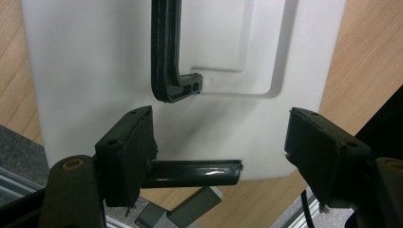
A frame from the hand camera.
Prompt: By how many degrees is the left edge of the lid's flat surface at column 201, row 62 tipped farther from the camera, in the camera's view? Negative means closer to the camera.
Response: -9

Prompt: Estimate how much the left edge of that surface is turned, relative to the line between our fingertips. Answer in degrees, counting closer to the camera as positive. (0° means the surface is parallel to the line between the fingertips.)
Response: 9

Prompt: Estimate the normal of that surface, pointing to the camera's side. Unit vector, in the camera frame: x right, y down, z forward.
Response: (0.16, 0.27, -0.95)

